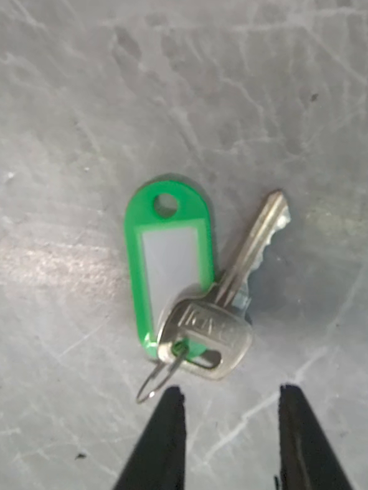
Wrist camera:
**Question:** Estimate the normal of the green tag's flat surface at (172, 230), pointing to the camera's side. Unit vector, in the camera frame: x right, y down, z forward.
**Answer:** [-0.08, 0.41, -0.91]

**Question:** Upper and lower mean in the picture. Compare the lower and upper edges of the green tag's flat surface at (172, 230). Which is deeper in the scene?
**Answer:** Lower.

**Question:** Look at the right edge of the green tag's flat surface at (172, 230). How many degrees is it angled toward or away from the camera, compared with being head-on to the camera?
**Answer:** 6° toward.

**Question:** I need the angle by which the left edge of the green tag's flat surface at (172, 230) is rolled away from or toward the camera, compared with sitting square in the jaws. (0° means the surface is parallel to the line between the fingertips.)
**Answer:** 1° toward.

